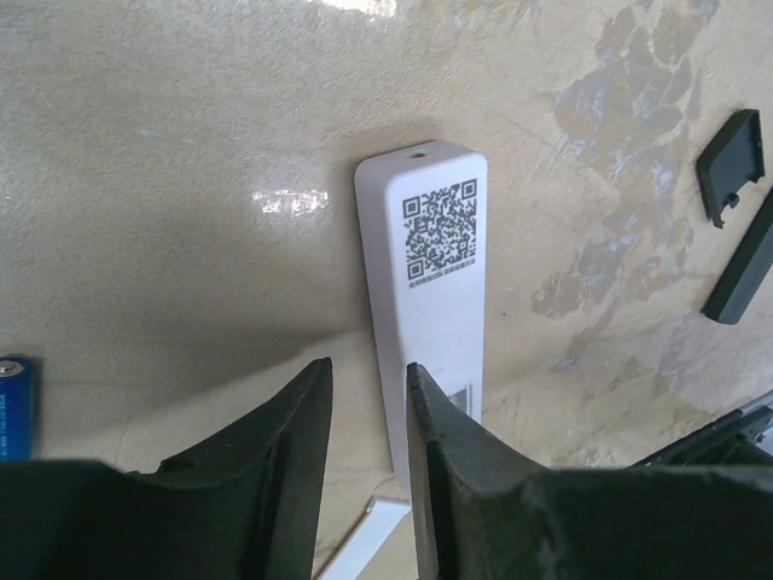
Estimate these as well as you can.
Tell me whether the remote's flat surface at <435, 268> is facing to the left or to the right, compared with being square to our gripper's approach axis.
To the right
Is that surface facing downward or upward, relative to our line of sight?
Downward
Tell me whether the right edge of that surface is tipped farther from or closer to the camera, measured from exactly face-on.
Farther from the camera
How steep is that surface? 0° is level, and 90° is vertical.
0°
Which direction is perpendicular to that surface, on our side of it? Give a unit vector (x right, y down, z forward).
(0.50, 0.43, -0.75)
